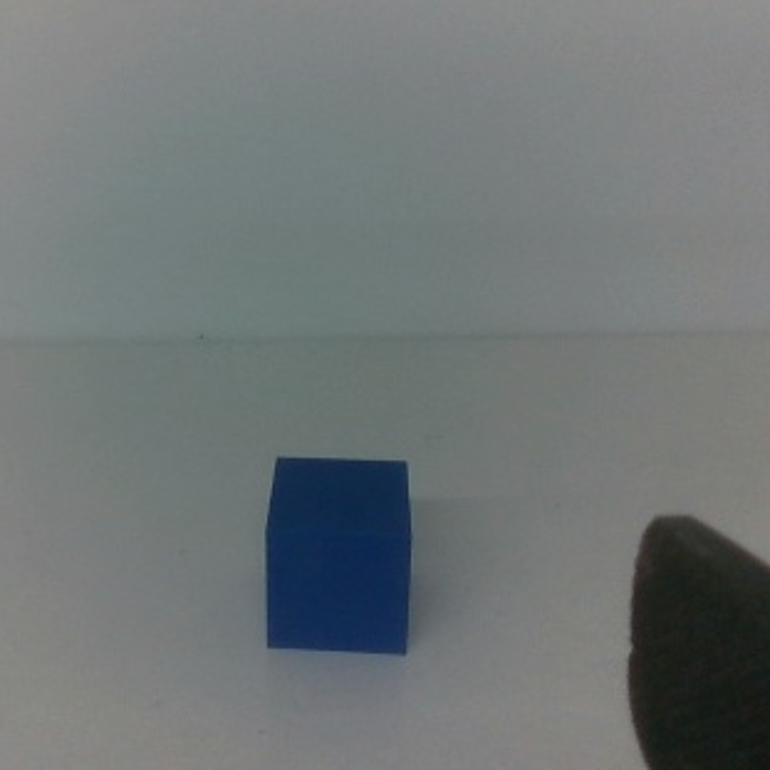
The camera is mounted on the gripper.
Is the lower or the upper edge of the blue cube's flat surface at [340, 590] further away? the lower edge
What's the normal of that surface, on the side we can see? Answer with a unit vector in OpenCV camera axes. x=0.02, y=0.51, z=-0.86
